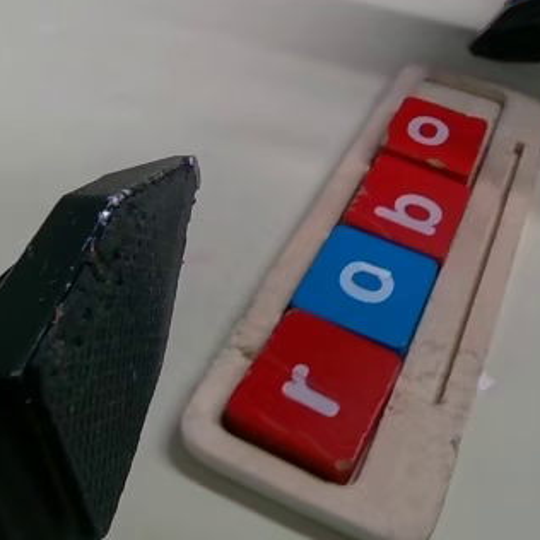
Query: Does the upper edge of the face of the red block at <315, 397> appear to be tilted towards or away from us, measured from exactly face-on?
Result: away
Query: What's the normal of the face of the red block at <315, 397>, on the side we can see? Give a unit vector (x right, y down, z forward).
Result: (0.05, -0.61, -0.79)
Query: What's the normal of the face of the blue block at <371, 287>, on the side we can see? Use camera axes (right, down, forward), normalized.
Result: (0.05, -0.62, -0.79)
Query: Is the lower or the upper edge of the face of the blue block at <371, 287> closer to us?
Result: lower
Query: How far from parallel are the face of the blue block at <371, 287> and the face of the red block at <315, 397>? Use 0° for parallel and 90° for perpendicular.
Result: 1°
